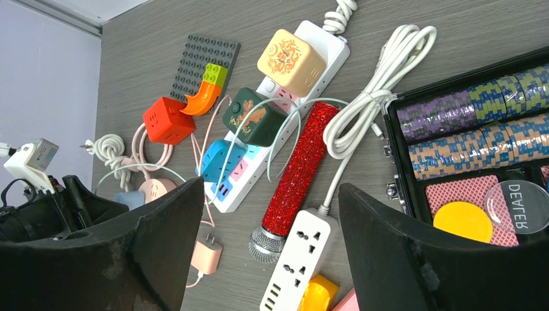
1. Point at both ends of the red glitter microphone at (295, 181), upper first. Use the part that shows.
(328, 104) and (261, 262)
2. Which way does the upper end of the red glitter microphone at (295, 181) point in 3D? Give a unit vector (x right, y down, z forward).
[0.38, -0.92, -0.10]
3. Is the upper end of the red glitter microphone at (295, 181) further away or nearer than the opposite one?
nearer
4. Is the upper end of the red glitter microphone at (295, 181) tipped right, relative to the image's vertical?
yes
